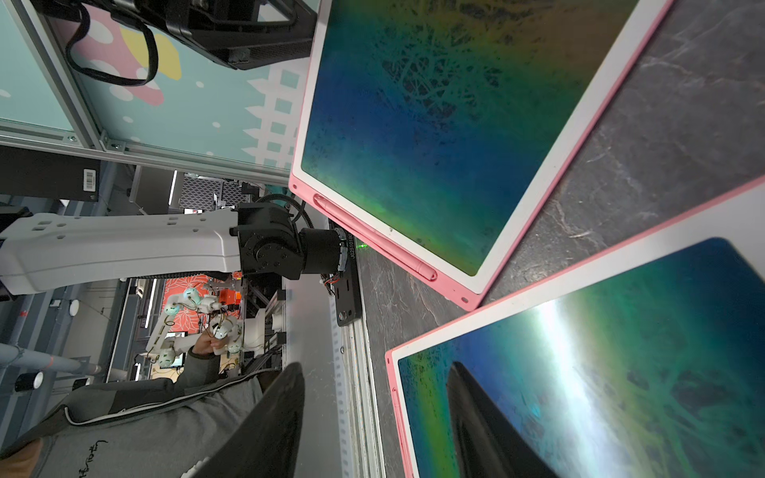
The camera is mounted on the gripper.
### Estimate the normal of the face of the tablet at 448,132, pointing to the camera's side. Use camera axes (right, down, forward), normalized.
[-0.49, 0.32, -0.81]

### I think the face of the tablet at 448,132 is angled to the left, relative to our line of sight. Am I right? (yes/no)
yes

